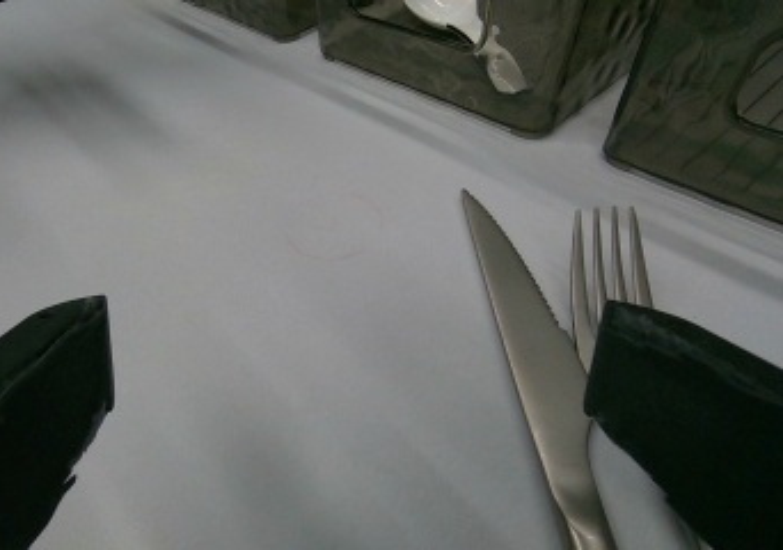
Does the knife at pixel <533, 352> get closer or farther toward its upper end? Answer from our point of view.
Farther

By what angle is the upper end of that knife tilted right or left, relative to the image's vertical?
Left by 19 degrees

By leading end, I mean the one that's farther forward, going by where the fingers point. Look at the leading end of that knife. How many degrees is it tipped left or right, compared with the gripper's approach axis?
0 degrees

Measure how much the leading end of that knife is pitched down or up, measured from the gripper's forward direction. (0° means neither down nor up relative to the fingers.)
Up by 33 degrees

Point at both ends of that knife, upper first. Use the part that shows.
<475, 187> and <603, 549>

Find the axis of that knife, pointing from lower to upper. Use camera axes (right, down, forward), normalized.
[-0.12, -0.76, 0.63]

